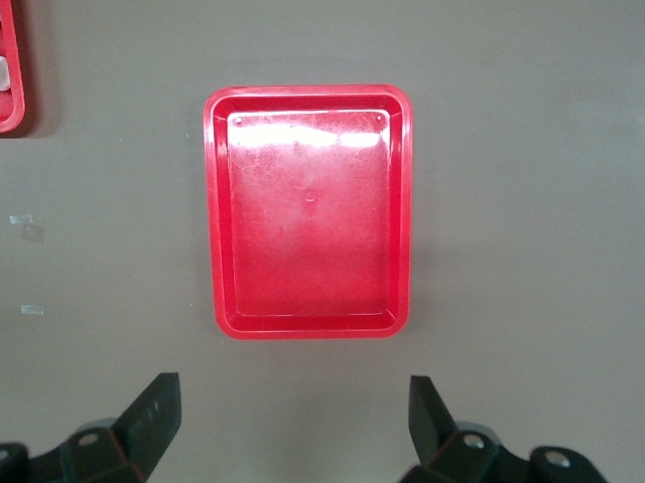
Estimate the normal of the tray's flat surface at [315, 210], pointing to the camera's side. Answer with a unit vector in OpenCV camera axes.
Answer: x=0.00, y=0.15, z=-0.99
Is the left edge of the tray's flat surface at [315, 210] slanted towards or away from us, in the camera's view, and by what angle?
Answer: 1° away from us.
